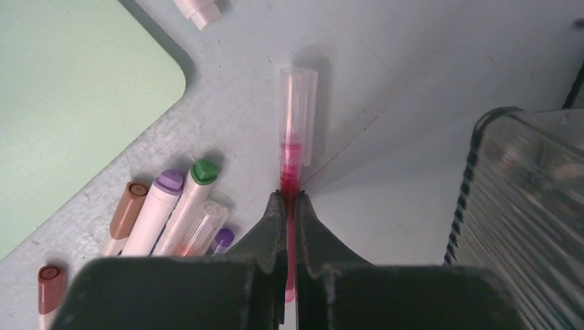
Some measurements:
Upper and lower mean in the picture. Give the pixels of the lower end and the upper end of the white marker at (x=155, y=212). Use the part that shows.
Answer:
(x=133, y=259) and (x=176, y=169)
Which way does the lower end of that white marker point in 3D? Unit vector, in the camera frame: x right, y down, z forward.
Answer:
[-0.52, 0.76, 0.39]
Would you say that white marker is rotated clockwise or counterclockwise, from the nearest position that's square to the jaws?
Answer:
CW
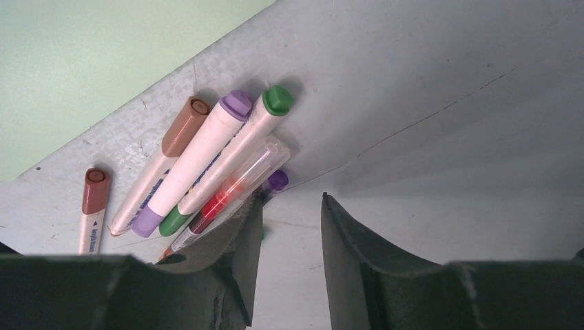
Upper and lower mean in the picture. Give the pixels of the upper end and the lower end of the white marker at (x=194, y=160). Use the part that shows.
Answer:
(x=244, y=92) and (x=138, y=234)
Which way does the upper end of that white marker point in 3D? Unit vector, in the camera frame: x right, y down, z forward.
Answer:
[0.61, -0.56, -0.56]
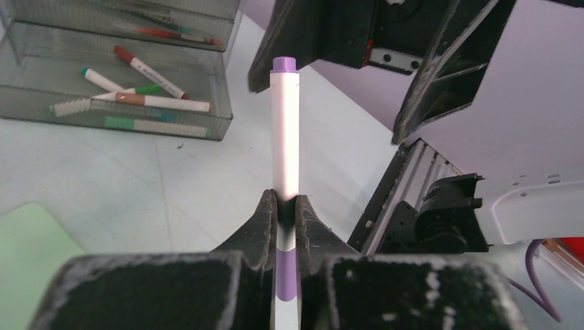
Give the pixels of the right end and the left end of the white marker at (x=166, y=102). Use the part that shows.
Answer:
(x=212, y=107) and (x=116, y=97)
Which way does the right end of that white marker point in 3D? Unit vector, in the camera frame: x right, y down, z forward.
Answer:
[0.76, -0.03, 0.65]
